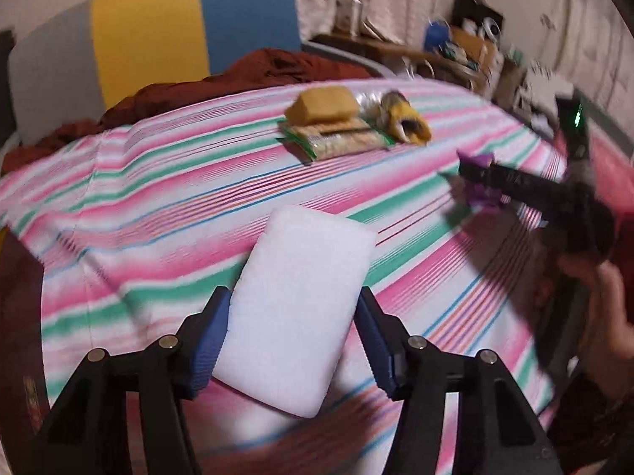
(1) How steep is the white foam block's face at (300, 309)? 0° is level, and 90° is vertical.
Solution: 13°
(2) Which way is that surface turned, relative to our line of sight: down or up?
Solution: Up
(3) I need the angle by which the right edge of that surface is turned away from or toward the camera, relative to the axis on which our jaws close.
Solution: 2° toward
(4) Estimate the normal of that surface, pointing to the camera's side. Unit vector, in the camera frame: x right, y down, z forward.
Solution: (0.07, -0.43, -0.90)
